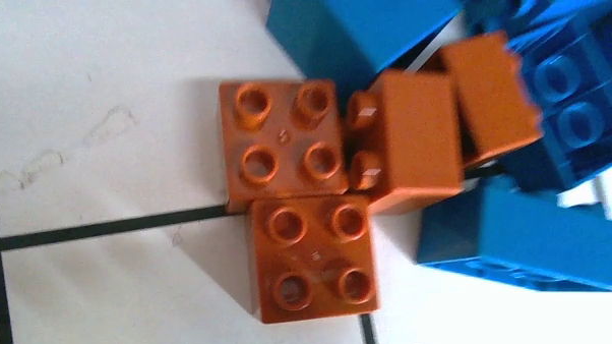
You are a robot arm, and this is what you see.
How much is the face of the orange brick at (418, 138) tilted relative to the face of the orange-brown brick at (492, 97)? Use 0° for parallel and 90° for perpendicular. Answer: 1 degree
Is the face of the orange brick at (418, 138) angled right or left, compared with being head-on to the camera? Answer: right
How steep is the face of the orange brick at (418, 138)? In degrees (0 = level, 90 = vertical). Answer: 1 degree
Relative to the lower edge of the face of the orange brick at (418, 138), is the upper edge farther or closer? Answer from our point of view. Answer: farther
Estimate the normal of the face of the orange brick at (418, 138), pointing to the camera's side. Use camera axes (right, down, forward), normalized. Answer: (0.23, -0.28, -0.93)
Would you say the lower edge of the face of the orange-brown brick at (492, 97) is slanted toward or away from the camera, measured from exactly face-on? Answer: toward the camera
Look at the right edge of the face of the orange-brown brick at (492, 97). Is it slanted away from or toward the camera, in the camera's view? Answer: away from the camera
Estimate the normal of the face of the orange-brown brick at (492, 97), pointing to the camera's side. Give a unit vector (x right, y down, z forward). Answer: (0.24, -0.28, -0.93)
